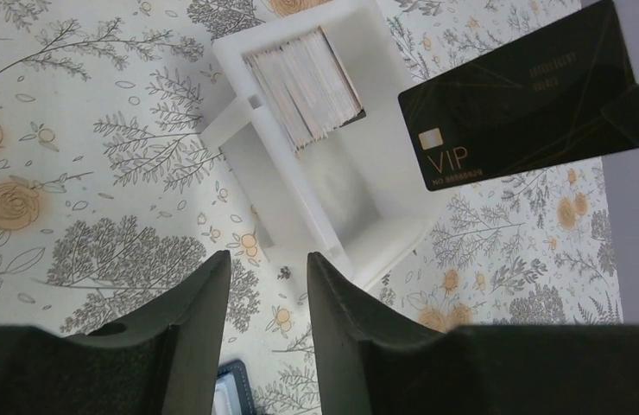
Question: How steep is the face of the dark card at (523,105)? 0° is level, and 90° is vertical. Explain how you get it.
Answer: Normal (right, down, forward): x=-0.65, y=0.30, z=-0.70
Up: x=0.56, y=-0.11, z=-0.82
Result: 79 degrees

